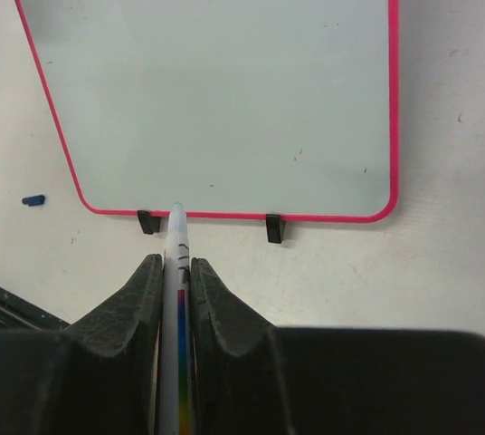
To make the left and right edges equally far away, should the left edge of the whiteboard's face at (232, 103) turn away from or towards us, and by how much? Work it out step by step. Normal (right, down, forward): (-0.37, 0.44, -0.82)
Result: Turn it towards us by 23 deg
